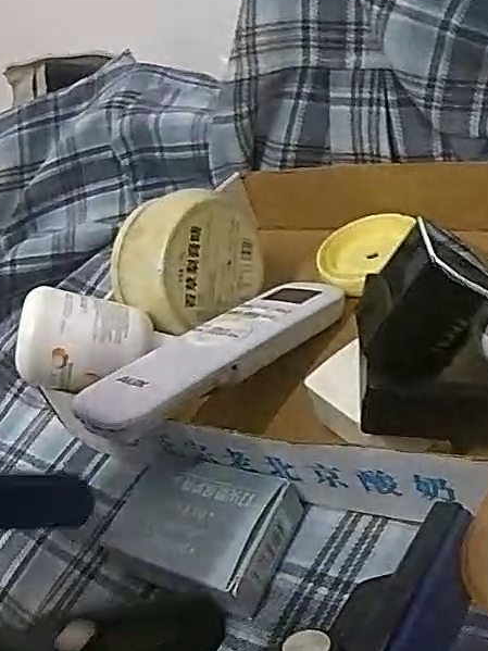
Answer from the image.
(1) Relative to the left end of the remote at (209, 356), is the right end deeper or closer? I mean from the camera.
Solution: deeper
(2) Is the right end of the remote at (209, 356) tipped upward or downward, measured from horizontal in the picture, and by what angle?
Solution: 29 degrees up
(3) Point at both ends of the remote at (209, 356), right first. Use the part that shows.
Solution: (342, 288) and (82, 430)
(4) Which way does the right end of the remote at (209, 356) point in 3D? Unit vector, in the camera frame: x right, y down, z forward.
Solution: x=0.68, y=-0.32, z=0.66
